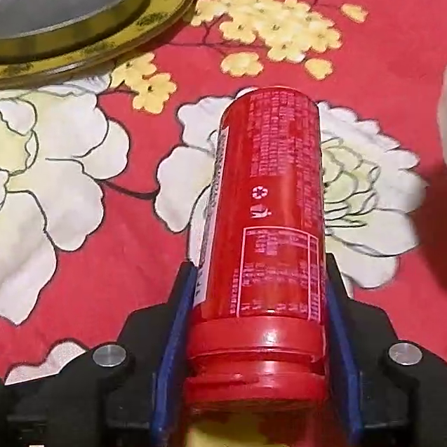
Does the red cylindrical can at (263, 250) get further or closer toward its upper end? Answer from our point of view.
Further
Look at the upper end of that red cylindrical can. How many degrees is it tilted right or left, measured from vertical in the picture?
3 deg right
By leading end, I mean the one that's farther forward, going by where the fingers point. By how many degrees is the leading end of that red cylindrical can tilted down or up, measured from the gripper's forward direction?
37 deg up
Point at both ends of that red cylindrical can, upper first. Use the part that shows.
(272, 87) and (252, 412)
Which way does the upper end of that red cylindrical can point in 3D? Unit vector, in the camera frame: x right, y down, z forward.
[0.10, -0.86, 0.51]
